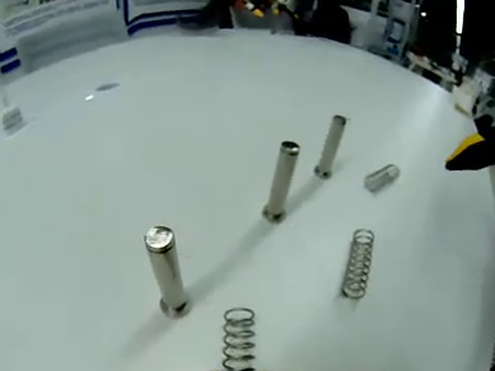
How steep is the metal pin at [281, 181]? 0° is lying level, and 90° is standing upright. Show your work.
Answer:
Ends: upper [291, 141]; lower [271, 222]
Axis, lower to upper (right, down, forward): x=0.11, y=-0.77, z=-0.63
Up: x=0.11, y=-0.77, z=-0.62
Result: 90°.
